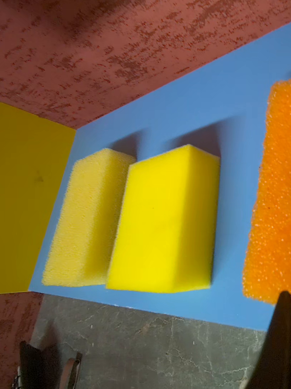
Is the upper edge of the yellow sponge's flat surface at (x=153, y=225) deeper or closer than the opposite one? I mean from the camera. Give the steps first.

Normal (right, down, forward): [-0.82, -0.24, -0.52]
Result: deeper

